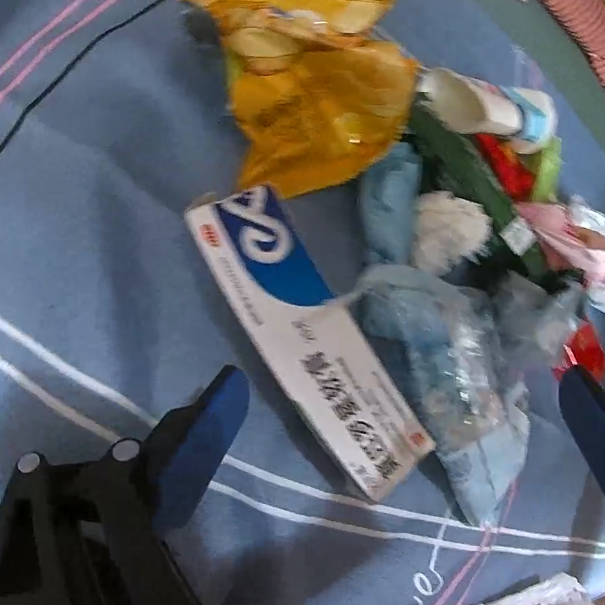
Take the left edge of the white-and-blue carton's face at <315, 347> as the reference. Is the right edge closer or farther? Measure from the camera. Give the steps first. Normal (right, down, forward): x=0.38, y=-0.23, z=-0.89
Result: Farther
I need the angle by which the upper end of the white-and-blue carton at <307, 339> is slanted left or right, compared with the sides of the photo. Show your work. Ends: upper <219, 189>; lower <409, 479>
Result: Left by 33°
